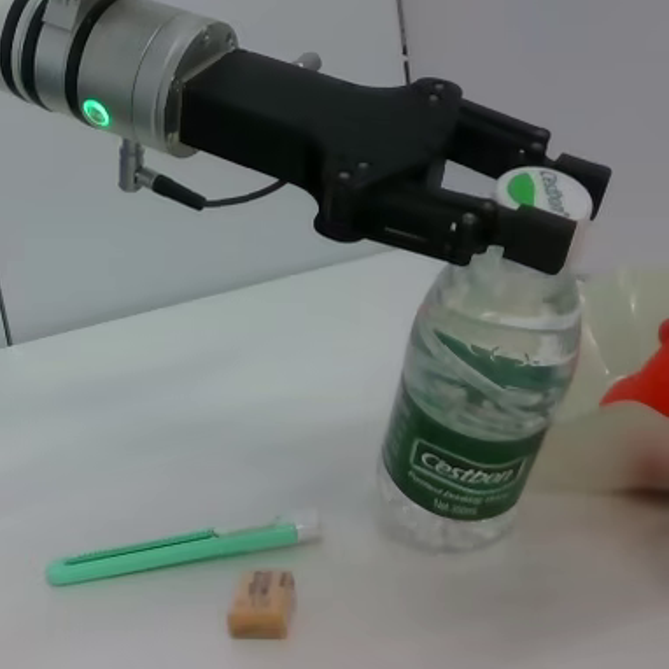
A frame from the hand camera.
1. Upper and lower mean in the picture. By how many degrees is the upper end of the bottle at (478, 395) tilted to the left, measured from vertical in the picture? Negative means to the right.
-16
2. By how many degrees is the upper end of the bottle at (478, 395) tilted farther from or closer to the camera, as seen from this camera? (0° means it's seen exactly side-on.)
33 degrees closer to the camera.
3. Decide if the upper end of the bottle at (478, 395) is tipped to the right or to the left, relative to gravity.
To the right.
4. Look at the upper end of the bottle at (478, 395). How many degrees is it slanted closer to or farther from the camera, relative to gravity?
13 degrees closer to the camera.
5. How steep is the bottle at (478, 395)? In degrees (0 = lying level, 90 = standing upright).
68 degrees.
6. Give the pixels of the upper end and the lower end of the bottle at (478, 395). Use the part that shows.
(524, 240) and (432, 552)
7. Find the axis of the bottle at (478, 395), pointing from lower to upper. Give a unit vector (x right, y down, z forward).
(0.18, -0.84, -0.51)
